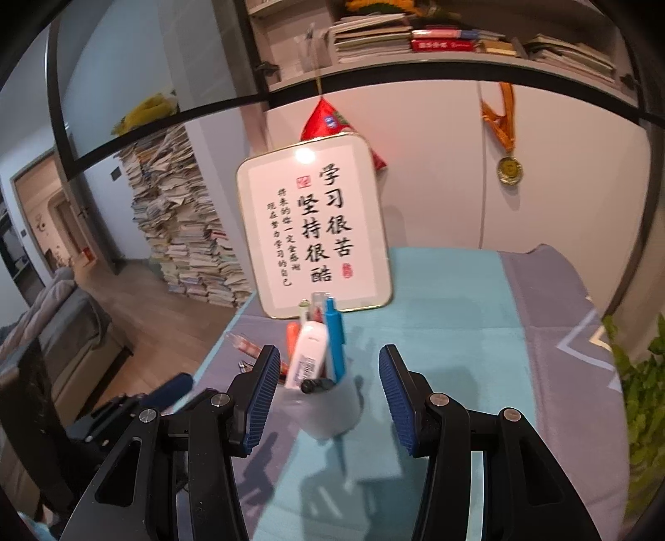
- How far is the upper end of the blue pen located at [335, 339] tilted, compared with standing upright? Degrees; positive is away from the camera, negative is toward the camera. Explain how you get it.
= Ends: upper [330, 297]; lower [341, 382]
Axis, lower to upper (right, down, forward): [-0.12, -0.98, -0.19]
Up: [-0.20, -0.79, -0.58]
Result: 24
